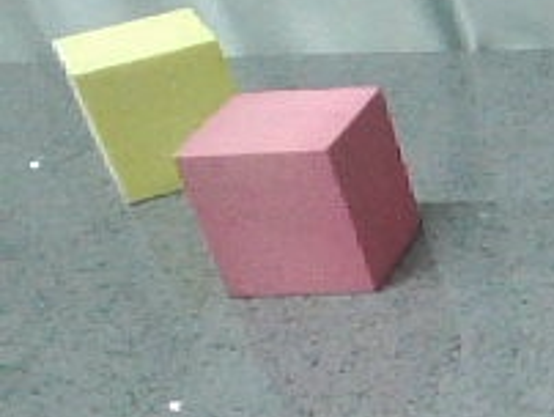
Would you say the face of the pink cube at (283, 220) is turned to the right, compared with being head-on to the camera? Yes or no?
no
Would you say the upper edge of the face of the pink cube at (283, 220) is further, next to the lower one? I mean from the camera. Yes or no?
no
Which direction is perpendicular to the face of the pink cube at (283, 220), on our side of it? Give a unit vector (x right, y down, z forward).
[-0.37, 0.47, -0.80]
